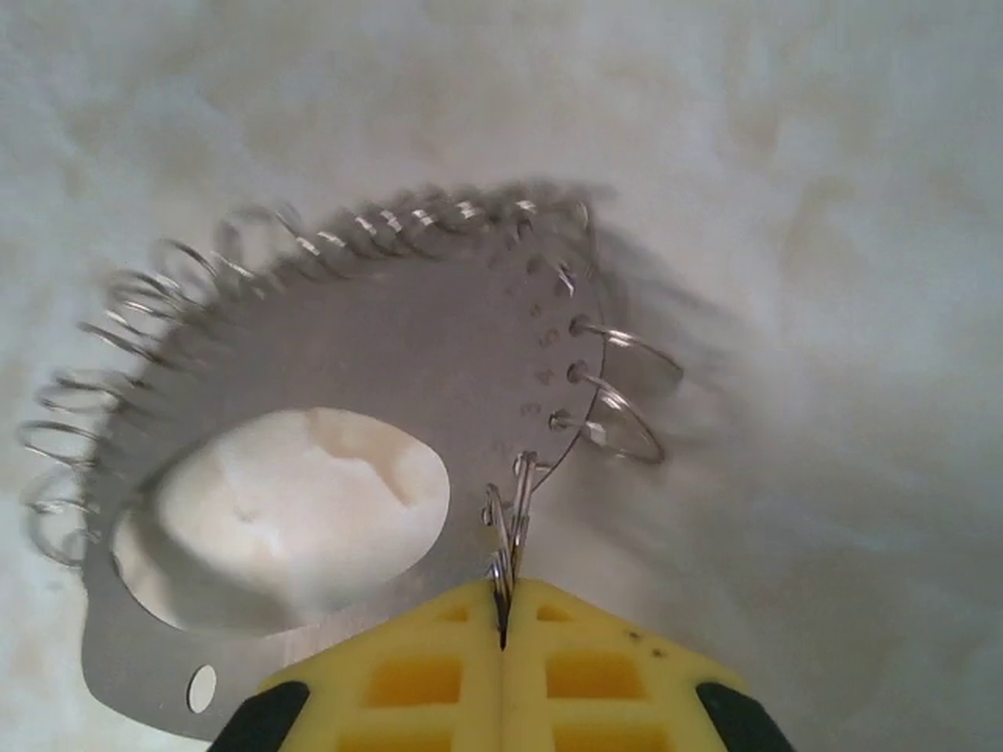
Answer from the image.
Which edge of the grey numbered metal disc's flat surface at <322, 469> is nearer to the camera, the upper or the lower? The lower edge
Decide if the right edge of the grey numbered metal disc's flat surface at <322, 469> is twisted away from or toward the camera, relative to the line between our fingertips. Toward the camera
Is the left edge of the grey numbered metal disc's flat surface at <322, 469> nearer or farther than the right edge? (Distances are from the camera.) Farther
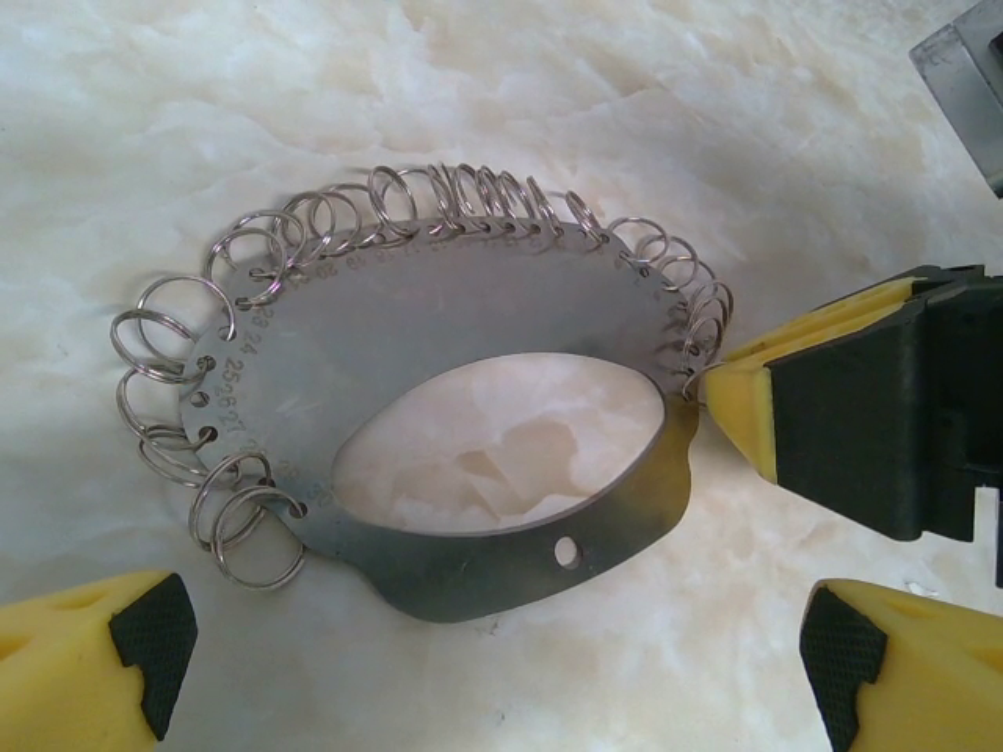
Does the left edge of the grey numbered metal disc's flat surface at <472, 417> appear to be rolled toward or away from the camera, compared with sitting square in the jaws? Toward the camera
